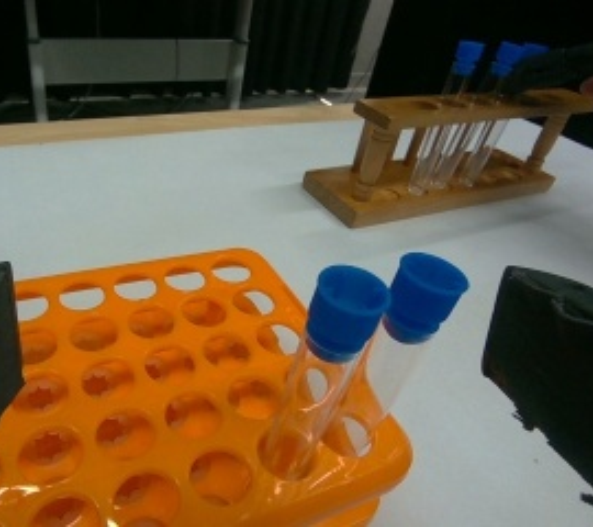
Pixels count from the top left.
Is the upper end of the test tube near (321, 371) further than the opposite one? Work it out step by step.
Ends: upper (362, 270); lower (277, 476)
Axis, lower to upper (right, down, forward): x=0.22, y=-0.77, z=-0.60
Result: No
